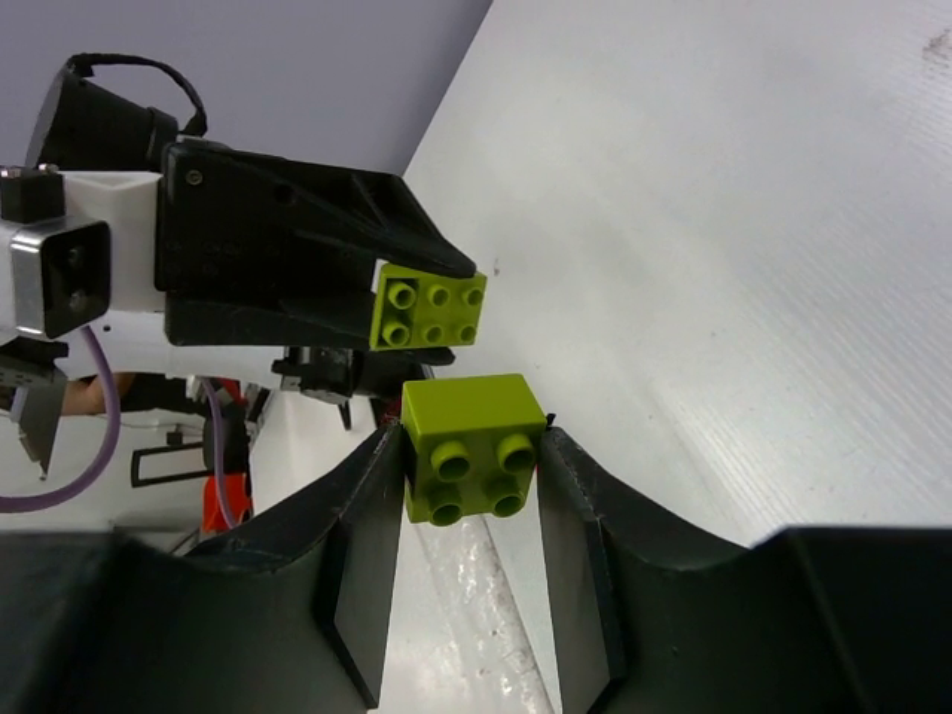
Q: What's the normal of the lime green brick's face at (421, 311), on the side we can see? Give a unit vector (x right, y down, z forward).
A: [0.38, 0.48, -0.79]
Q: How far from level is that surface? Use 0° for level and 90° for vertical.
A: 86 degrees
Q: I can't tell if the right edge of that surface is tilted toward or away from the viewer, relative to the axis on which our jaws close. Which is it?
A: away
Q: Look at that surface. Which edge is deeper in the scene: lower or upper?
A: lower
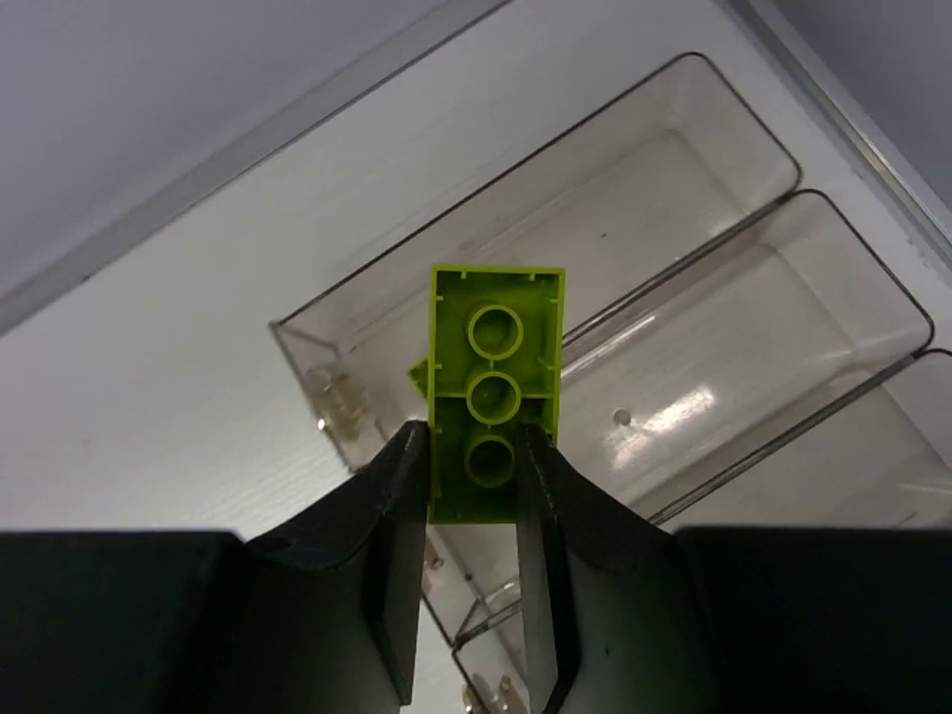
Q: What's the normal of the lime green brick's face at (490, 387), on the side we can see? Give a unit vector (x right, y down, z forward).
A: [0.12, 0.03, -0.99]
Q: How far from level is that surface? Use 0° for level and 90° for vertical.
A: 19 degrees
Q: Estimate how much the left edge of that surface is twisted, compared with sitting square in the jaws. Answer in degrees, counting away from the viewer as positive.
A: -8
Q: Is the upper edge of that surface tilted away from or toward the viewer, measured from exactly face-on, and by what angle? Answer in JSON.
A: {"direction": "toward", "degrees": 5}
